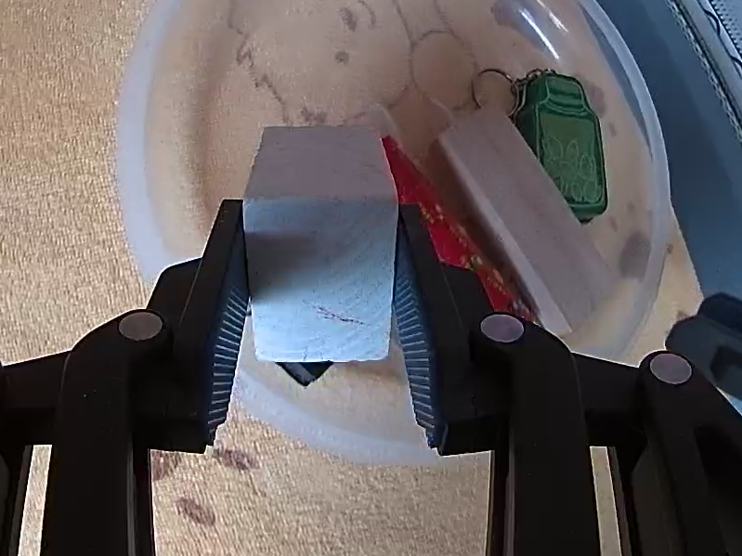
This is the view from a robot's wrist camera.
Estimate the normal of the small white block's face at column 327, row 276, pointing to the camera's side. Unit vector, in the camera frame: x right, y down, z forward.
[0.04, 0.62, -0.78]
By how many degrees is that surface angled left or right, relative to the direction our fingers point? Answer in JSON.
{"direction": "left", "degrees": 3}
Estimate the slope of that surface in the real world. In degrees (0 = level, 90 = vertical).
46°
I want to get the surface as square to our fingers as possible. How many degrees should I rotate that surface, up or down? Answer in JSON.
{"turn": "up", "degrees": 2}
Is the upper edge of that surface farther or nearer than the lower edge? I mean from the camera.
Nearer
